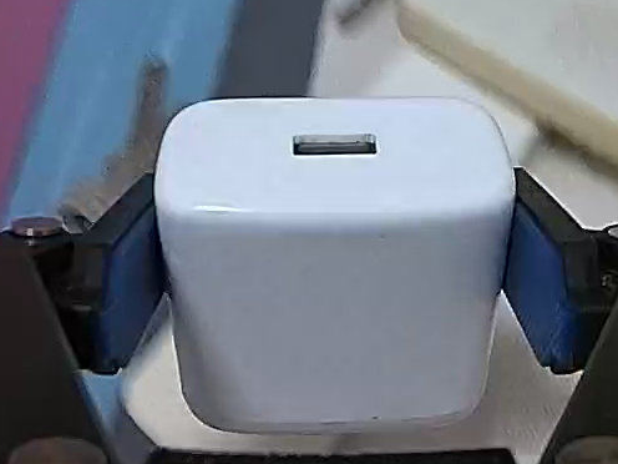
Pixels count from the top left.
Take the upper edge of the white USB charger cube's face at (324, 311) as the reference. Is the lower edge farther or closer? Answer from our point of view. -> Farther.
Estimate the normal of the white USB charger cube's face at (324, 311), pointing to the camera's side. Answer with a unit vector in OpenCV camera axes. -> [-0.01, 0.57, -0.82]
